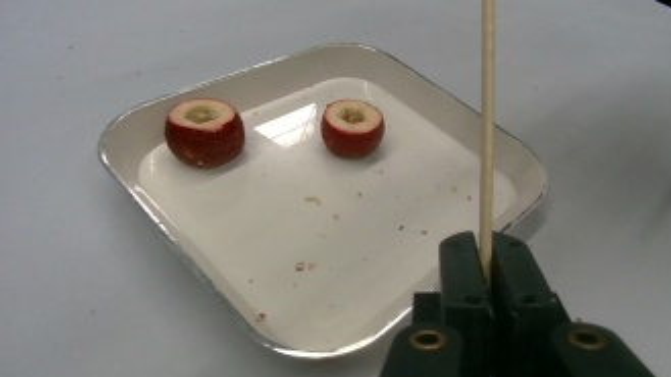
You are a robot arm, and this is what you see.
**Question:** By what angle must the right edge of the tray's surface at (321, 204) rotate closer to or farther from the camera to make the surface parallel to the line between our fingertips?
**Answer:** Turn it 9 degrees closer to the camera.

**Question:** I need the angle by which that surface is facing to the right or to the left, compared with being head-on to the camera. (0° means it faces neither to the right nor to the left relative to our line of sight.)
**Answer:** 2 degrees left.

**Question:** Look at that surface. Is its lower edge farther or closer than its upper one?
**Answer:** Closer.

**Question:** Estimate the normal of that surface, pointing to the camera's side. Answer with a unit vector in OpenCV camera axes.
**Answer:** x=0.01, y=-0.70, z=-0.71

